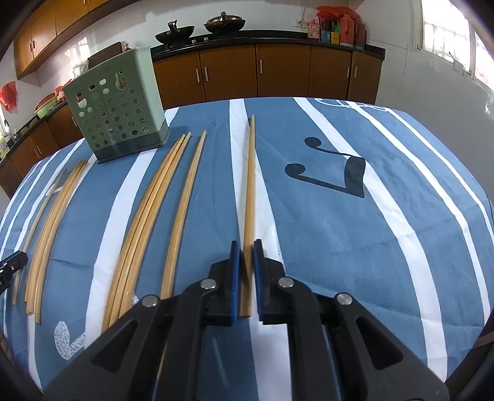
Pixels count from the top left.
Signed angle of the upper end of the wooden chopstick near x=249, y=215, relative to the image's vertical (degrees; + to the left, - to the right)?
-2
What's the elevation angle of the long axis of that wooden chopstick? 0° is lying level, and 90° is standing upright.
0 deg
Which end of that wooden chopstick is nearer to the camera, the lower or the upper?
Lower
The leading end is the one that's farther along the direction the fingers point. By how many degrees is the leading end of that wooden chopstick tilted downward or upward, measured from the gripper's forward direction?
Up by 33 deg
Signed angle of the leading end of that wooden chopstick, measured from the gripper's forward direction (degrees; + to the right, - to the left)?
3
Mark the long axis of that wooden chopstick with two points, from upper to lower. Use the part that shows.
x=252, y=114 and x=245, y=316
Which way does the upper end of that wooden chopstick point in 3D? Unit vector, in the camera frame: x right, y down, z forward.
x=0.04, y=-0.74, z=0.67
